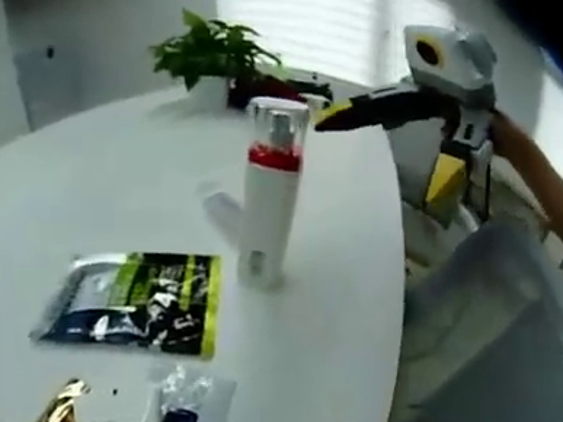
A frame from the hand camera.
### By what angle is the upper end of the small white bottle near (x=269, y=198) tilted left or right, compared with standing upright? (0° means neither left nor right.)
1° right

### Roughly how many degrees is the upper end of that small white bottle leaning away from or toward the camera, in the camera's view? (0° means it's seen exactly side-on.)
25° toward

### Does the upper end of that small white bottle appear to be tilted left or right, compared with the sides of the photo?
Right

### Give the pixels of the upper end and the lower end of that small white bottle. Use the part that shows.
(x=279, y=110) and (x=254, y=287)

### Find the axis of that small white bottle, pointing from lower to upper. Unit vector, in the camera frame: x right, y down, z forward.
x=0.19, y=-0.89, z=-0.42

